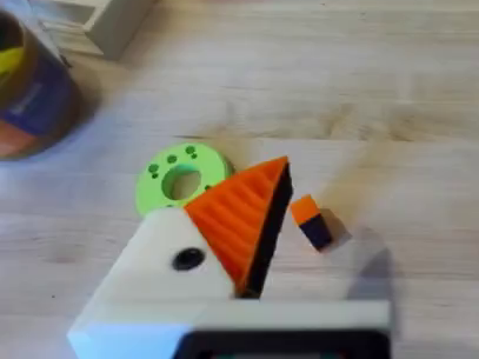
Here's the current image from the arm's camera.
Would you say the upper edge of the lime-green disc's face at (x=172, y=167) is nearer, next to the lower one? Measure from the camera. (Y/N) N
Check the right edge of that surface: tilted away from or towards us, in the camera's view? Towards us.
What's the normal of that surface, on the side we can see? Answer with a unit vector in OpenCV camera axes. [-0.32, -0.38, -0.87]
